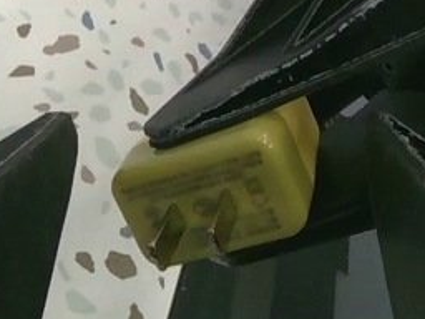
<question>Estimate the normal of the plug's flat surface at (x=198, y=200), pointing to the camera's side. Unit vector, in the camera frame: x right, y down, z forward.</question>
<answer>x=-0.23, y=0.49, z=-0.84</answer>
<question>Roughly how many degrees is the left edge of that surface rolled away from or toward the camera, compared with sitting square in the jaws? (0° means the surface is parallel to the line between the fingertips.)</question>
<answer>11 degrees away</answer>
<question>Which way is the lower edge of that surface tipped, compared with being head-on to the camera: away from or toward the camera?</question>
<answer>away</answer>
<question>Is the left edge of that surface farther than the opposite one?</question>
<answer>yep</answer>
